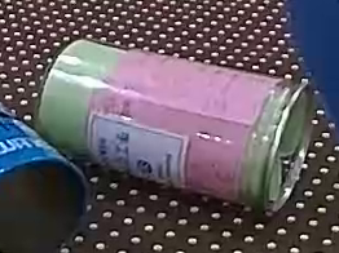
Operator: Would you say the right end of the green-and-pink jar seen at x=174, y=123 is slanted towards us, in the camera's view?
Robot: Yes
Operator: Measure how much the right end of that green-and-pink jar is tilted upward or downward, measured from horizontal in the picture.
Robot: Down by 15°
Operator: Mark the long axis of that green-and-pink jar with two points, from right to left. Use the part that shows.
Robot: x=307, y=155 and x=42, y=85
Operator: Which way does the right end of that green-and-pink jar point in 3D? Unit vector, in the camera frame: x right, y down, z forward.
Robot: [0.90, 0.27, -0.35]
